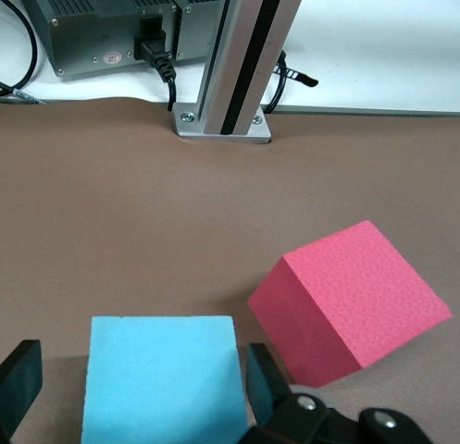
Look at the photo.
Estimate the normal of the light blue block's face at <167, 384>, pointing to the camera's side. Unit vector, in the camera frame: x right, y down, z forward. x=0.25, y=-0.56, z=-0.79
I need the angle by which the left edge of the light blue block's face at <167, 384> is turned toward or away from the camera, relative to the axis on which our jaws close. Toward by 7 degrees.
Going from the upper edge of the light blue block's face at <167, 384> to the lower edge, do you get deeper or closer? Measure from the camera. Closer.
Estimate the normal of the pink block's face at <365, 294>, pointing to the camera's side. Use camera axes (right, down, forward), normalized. x=0.24, y=-0.56, z=-0.80
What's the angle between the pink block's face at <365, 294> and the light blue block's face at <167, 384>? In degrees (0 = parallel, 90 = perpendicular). 1 degree.
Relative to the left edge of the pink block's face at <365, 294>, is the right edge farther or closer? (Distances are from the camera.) Farther.
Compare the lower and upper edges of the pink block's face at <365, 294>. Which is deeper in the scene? Upper.
